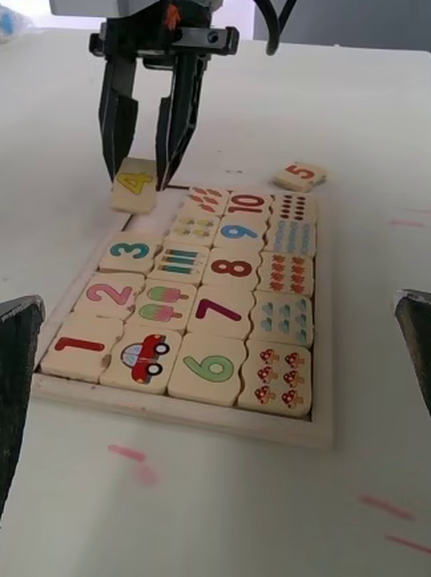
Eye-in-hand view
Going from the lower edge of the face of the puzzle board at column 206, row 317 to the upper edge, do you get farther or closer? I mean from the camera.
farther
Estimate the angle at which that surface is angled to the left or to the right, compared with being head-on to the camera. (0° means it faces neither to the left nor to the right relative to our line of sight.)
3° right
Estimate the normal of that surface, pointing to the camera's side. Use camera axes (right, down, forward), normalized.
(0.04, -0.79, -0.61)
